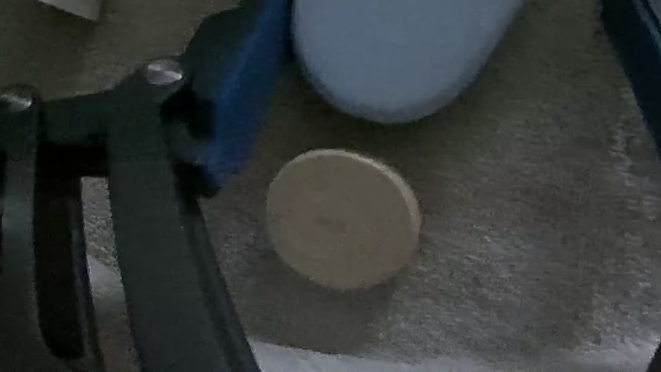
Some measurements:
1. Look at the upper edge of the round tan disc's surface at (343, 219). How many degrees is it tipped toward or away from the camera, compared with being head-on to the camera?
toward the camera by 15 deg
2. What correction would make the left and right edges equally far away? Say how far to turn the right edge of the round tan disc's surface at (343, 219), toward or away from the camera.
turn it away from the camera by 13 deg
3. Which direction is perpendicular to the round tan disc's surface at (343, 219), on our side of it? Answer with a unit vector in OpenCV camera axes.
[-0.24, 0.18, -0.95]
